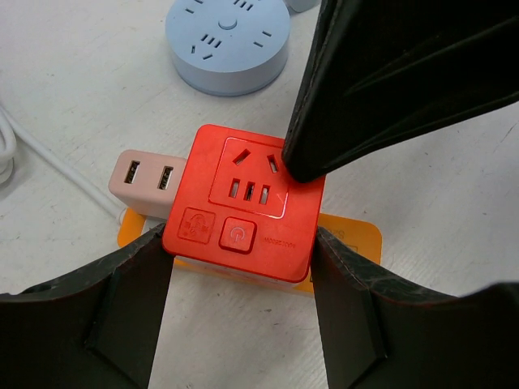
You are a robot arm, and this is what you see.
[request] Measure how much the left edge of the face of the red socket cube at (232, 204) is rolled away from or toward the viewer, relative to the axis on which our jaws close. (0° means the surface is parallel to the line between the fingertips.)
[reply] 0°
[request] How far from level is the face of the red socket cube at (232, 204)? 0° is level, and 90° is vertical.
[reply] 1°
